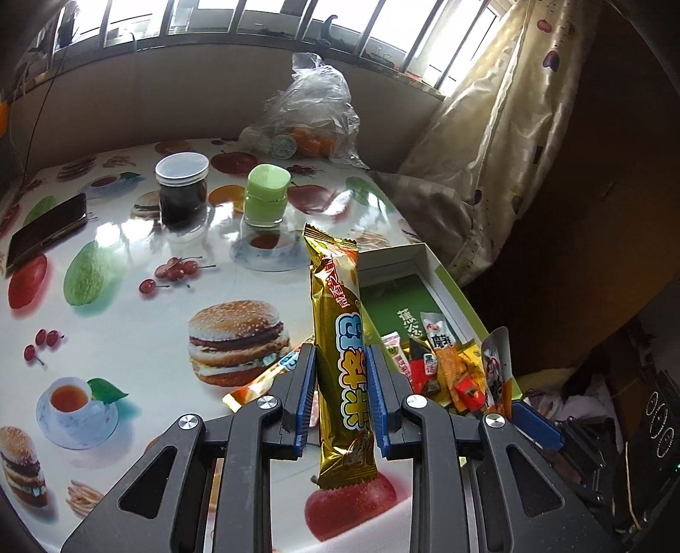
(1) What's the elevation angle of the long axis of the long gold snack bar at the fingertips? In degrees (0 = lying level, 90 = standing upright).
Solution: 9°.
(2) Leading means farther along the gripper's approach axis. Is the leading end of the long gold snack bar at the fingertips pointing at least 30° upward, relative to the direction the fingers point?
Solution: Yes.
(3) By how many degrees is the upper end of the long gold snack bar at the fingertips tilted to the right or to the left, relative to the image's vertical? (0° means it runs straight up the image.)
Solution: Left by 5°.
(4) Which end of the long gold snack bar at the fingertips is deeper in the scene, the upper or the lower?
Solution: Upper.
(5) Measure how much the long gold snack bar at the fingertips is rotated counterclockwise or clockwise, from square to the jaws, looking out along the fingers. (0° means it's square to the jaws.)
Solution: CCW by 6°.
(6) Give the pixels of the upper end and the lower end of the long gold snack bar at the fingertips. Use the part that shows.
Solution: (x=329, y=222) and (x=352, y=487)
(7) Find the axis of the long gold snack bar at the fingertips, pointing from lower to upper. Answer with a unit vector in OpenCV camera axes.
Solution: x=-0.09, y=-0.88, z=0.47
